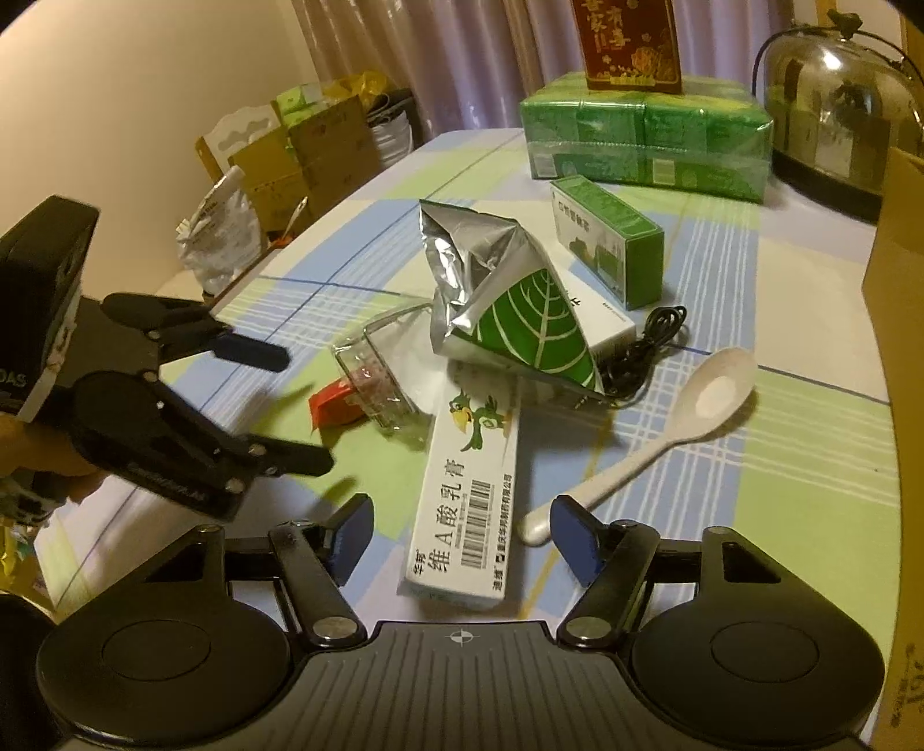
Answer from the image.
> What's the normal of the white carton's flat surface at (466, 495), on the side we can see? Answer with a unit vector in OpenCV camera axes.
(0.22, -0.63, -0.74)
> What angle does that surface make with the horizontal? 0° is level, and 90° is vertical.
26 deg
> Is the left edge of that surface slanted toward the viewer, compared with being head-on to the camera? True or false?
true
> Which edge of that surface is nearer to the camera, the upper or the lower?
lower
